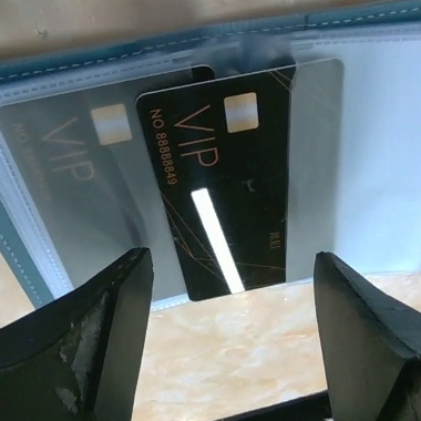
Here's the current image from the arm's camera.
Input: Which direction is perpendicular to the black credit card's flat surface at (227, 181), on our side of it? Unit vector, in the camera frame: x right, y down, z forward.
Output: x=0.14, y=0.63, z=-0.76
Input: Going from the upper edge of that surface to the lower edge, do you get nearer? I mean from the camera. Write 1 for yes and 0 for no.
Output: 0
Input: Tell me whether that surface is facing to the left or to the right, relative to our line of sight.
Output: right
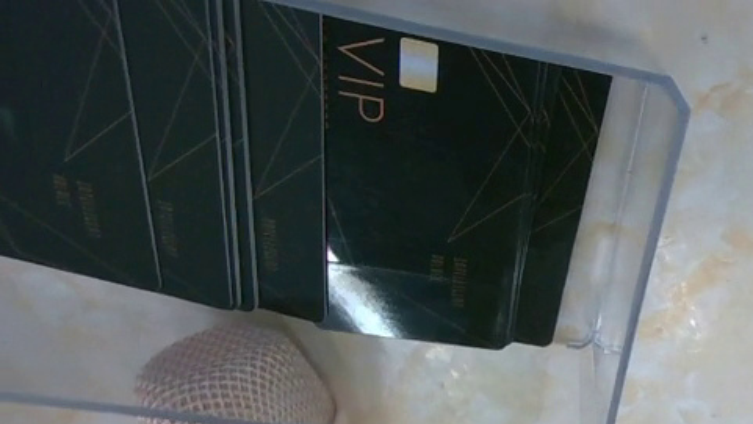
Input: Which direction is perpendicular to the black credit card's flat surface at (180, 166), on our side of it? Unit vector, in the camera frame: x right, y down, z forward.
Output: x=-0.33, y=0.30, z=-0.89
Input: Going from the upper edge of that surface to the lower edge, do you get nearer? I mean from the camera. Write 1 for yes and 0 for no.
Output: 0
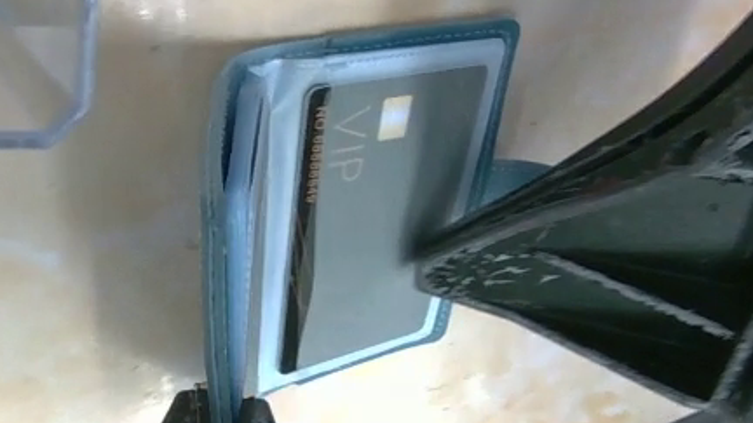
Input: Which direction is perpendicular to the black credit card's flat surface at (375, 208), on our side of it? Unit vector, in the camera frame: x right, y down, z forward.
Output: x=0.60, y=0.43, z=-0.68
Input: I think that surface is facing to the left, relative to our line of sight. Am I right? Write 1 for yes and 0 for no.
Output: 0
